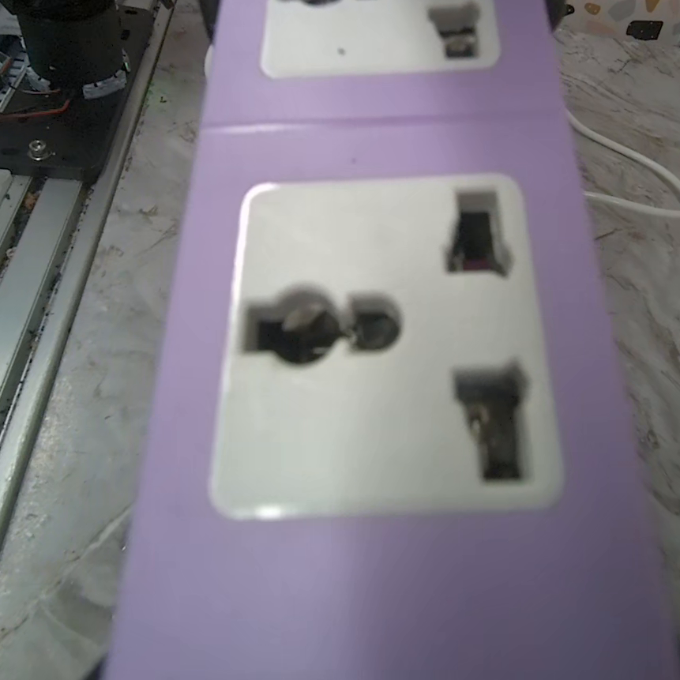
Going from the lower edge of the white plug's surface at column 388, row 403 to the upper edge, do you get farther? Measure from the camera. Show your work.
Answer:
Normal (right, down, forward): x=-0.14, y=-0.28, z=-0.95
Result: Yes
